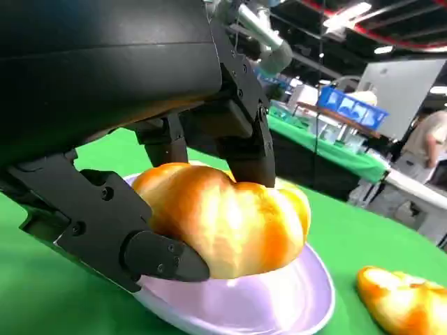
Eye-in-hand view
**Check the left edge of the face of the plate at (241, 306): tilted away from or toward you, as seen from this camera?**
Toward

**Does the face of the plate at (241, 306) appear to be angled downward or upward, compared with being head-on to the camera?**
Up

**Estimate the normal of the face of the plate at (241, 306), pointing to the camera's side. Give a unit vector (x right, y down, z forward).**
(0.37, -0.89, -0.27)

